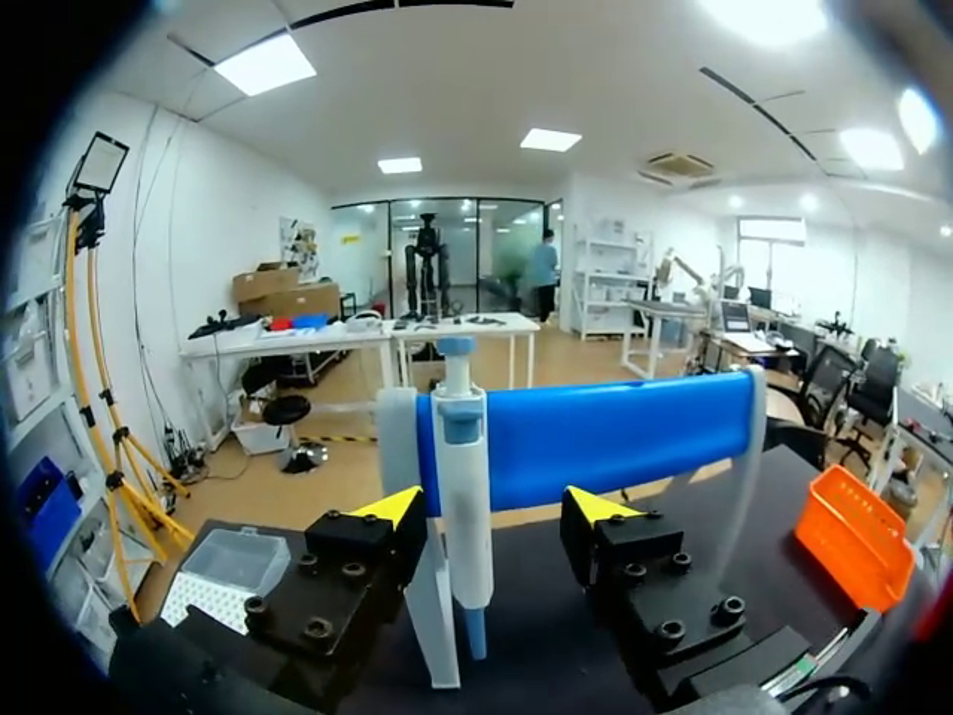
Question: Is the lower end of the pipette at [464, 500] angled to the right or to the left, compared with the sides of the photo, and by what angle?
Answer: 4 degrees right

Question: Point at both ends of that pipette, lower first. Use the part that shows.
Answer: [479, 659] and [456, 337]

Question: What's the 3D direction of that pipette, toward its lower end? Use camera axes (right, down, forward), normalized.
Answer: [0.03, 1.00, 0.03]

